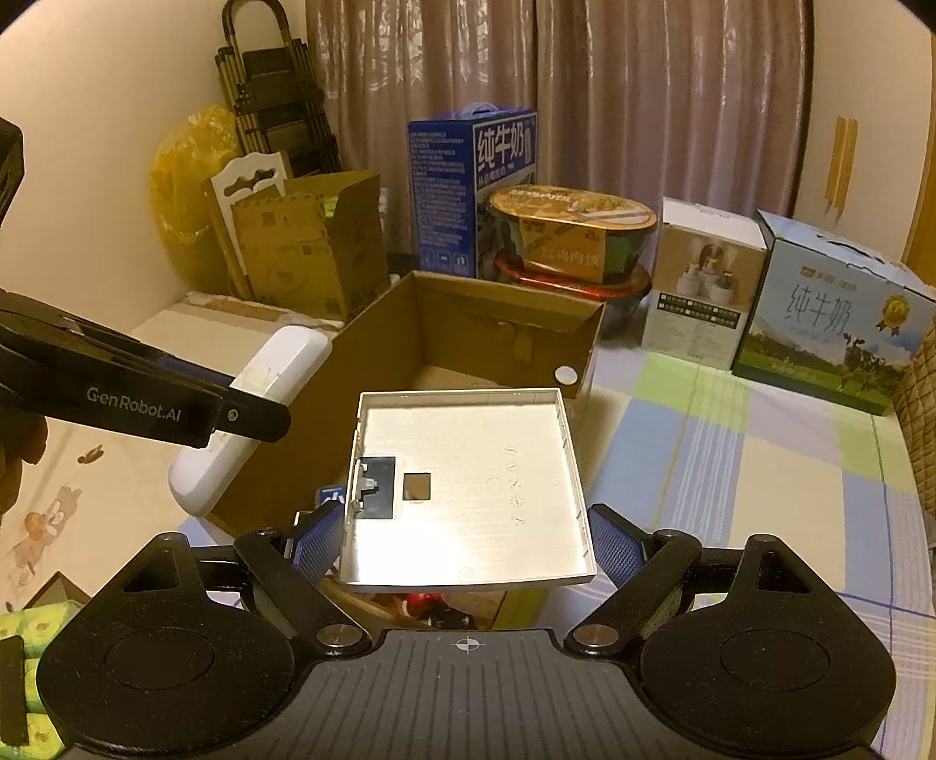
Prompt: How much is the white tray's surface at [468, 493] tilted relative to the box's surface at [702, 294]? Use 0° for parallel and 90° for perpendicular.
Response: 85 degrees

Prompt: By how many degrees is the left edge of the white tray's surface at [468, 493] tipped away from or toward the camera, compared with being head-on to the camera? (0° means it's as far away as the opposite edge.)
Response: 0 degrees

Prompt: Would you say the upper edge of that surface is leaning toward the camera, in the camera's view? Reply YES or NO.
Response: NO

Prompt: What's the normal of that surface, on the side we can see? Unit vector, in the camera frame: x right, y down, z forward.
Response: (0.00, -0.69, -0.72)

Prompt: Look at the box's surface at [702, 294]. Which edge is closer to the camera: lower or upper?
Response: Upper

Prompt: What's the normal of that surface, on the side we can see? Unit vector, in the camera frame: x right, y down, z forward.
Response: (-0.40, 0.60, -0.69)

